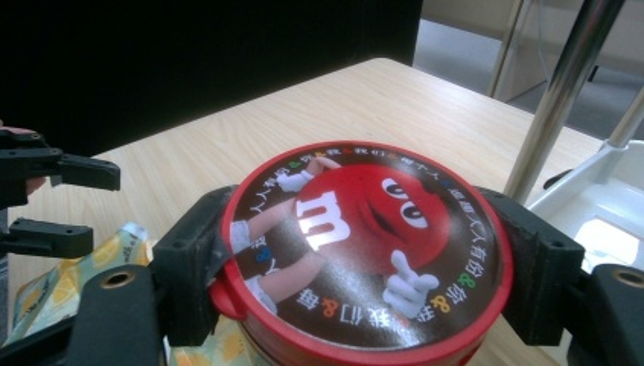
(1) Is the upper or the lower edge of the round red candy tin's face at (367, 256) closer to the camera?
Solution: lower
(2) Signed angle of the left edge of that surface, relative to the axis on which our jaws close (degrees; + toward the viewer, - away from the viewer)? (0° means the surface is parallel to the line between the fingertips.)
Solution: 2
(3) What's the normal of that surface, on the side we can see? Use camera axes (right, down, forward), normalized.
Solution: [0.04, -0.73, -0.68]
